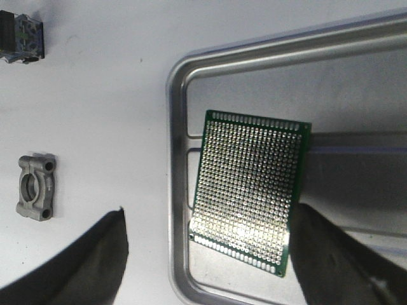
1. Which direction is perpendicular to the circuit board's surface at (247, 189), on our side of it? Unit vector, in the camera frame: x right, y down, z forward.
(-0.53, 0.04, -0.85)
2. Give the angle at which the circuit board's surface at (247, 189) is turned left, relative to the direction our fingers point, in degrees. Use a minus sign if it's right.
33
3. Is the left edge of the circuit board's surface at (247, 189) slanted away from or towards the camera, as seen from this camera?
Away.
